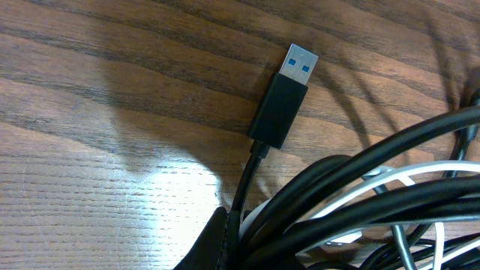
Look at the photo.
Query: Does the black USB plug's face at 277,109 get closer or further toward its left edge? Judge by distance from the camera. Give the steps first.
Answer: Normal (right, down, forward): [0.15, 0.33, -0.93]
Result: Closer.
